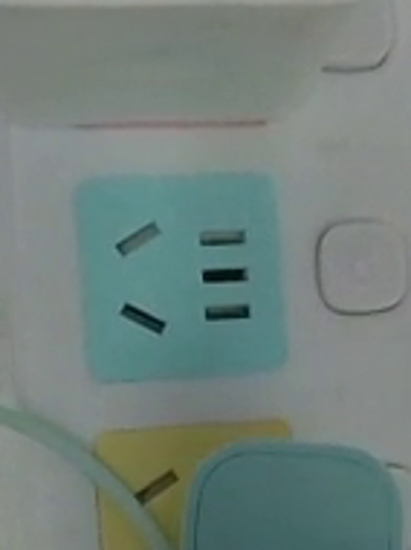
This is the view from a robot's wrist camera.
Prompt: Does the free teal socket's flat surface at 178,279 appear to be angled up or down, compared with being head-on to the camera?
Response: up

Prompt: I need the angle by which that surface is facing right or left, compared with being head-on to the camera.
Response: right by 5 deg

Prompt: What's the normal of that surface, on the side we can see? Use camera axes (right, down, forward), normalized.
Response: (0.11, -0.14, -0.98)

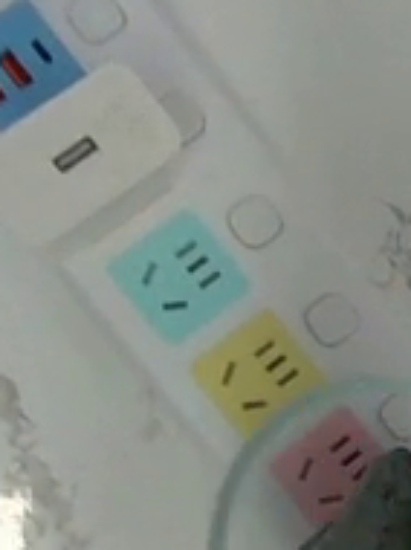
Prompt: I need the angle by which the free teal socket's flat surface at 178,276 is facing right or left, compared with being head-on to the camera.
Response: 0 deg

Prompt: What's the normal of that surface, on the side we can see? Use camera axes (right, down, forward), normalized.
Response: (0.03, -0.07, -1.00)

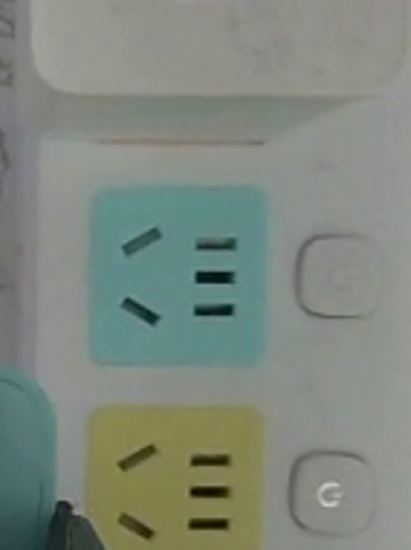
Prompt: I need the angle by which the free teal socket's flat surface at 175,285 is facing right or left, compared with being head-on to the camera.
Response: right by 10 deg

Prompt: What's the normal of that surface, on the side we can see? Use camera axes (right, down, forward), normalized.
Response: (0.20, -0.01, -0.98)

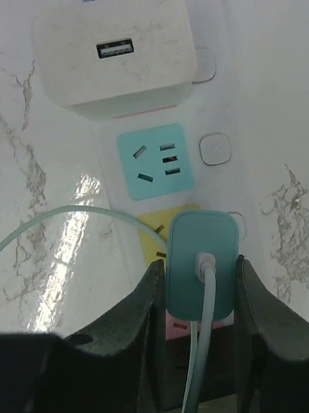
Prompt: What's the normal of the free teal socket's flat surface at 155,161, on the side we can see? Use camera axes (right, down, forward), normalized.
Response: (-0.03, 0.11, -0.99)

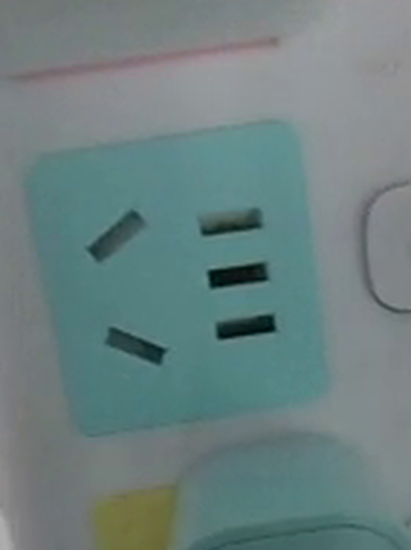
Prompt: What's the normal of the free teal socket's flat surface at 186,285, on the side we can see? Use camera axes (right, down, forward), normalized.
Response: (-0.01, 0.04, -1.00)

